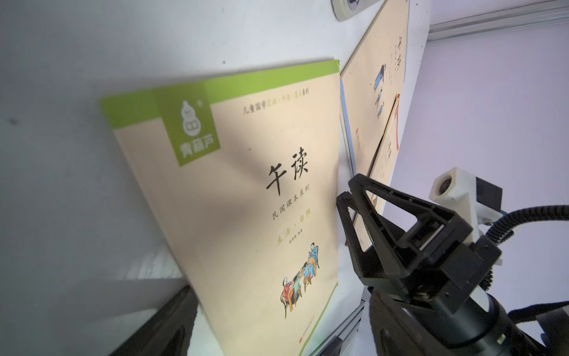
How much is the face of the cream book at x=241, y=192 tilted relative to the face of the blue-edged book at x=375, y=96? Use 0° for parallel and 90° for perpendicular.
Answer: 2 degrees.
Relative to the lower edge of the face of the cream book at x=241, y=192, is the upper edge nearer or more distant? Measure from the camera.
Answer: Nearer.
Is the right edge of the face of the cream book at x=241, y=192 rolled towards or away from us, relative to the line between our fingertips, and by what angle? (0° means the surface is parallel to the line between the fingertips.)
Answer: Away from us by 51 degrees.
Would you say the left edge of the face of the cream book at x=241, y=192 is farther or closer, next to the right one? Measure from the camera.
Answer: Closer.
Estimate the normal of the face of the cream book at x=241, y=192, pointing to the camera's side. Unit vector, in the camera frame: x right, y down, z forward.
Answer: [0.79, 0.20, -0.58]
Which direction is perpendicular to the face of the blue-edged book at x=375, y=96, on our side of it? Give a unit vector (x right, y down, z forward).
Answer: [0.80, 0.20, -0.56]
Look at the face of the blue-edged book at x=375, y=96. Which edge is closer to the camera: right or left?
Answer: The left edge.
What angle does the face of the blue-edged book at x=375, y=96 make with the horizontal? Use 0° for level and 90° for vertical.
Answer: 2 degrees.
